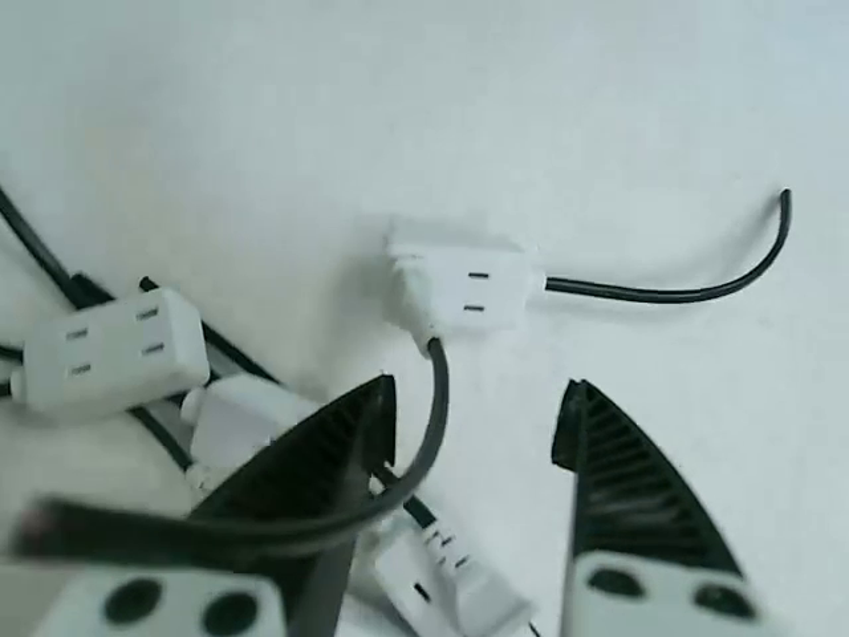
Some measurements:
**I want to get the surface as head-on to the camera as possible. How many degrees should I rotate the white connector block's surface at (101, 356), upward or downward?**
turn it down by 14 deg

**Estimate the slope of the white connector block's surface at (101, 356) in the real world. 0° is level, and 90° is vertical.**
13 deg

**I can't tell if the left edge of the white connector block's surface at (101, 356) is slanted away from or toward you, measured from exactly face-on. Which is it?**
away

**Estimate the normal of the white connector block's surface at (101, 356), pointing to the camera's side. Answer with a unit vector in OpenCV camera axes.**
x=-0.12, y=-0.26, z=-0.96

